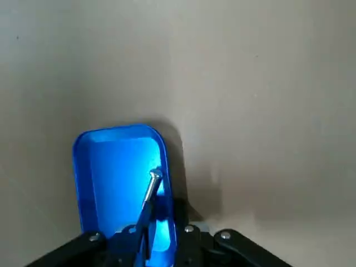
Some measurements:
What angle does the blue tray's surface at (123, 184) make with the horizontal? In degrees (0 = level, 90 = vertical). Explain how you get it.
Normal (right, down, forward): [-0.37, 0.05, -0.93]
Up: [-0.40, 0.06, -0.91]
Result: 2 degrees
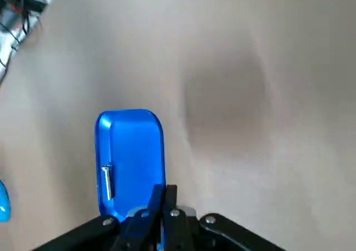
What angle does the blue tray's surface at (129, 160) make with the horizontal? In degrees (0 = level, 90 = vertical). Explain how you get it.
Normal (right, down, forward): [-0.26, 0.09, -0.96]
Up: [-0.56, 0.15, -0.82]
Result: 19 degrees
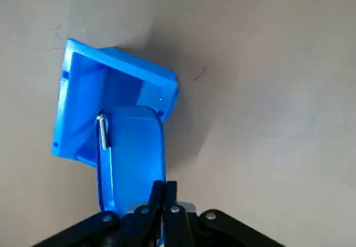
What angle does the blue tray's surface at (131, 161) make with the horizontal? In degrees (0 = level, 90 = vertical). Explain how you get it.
Normal (right, down, forward): [-0.07, 0.09, -0.99]
Up: [-0.17, 0.40, -0.90]
Result: 19 degrees
